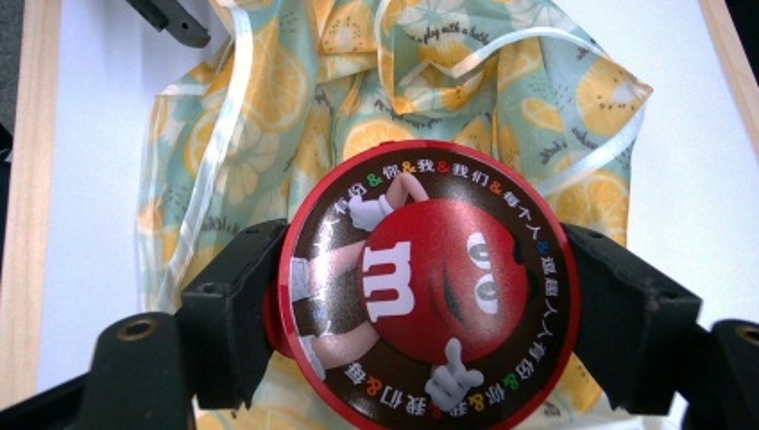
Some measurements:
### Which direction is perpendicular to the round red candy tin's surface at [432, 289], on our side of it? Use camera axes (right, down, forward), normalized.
[0.07, -0.18, -0.98]

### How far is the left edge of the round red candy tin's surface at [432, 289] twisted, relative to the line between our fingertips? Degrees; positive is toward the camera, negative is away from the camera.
3

